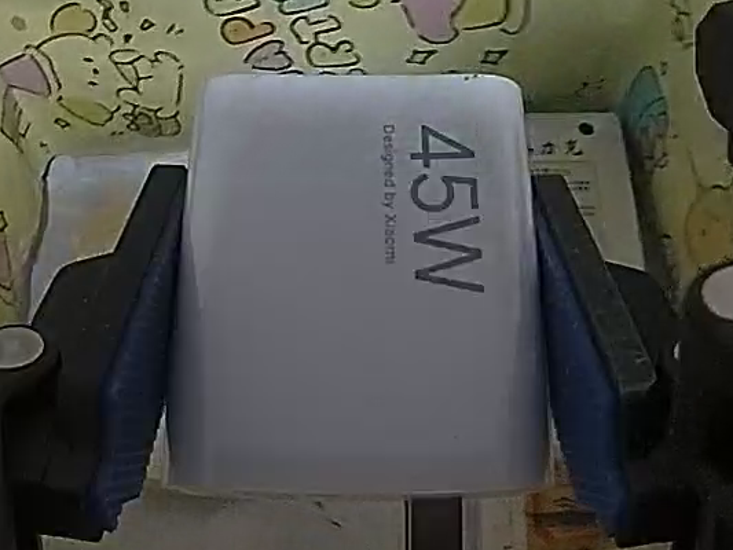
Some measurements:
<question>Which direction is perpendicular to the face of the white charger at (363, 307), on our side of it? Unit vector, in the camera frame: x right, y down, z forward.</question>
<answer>(-0.01, -0.27, -0.96)</answer>
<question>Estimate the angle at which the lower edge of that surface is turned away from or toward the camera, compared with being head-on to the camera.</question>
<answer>14 deg toward</answer>
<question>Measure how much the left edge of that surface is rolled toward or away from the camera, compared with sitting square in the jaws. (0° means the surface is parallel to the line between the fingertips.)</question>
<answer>2 deg away</answer>
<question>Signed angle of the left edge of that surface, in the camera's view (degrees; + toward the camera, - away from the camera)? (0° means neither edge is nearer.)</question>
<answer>0</answer>
